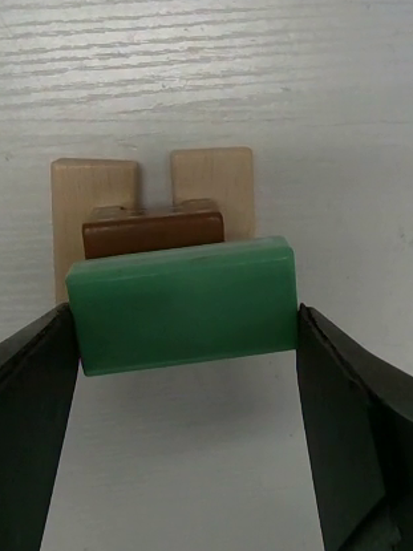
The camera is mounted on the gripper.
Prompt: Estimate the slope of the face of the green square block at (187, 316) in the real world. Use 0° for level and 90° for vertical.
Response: 2°

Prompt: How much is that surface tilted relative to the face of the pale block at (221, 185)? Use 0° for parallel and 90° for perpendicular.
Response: 1°

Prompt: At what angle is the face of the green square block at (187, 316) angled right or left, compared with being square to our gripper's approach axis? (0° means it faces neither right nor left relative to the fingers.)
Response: 6° right

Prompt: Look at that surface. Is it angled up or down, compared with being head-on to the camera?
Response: down

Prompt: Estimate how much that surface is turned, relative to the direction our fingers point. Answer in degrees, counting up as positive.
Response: 38

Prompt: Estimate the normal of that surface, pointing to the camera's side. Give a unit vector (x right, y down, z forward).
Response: [0.07, 0.26, -0.96]

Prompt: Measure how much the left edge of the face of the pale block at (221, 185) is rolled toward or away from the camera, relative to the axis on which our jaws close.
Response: 4° toward

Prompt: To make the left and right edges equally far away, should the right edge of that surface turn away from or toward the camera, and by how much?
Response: turn it 5° toward the camera

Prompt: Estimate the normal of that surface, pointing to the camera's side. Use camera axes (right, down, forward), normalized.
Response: [0.06, 0.27, -0.96]

